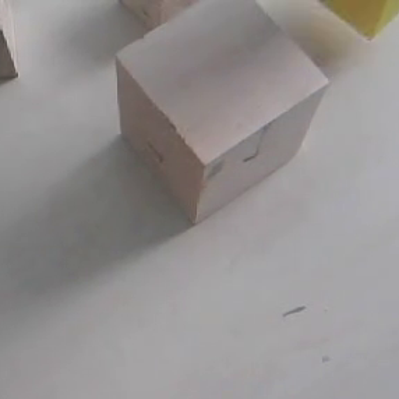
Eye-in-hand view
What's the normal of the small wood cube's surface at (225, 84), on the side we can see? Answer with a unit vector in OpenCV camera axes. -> x=0.06, y=-0.41, z=-0.91
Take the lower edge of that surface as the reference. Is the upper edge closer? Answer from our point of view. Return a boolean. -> False
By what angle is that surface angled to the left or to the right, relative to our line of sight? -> 6 degrees to the right.
